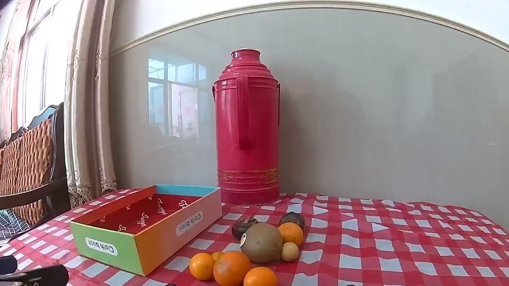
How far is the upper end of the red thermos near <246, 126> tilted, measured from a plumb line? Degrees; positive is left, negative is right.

0

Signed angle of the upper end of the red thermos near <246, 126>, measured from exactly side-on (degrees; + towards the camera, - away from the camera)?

0

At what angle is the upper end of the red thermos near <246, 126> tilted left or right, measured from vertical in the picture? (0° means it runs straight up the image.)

2° left.

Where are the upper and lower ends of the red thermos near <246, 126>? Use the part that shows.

<244, 48> and <249, 204>

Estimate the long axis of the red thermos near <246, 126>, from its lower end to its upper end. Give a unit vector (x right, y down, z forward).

(-0.03, -1.00, -0.07)

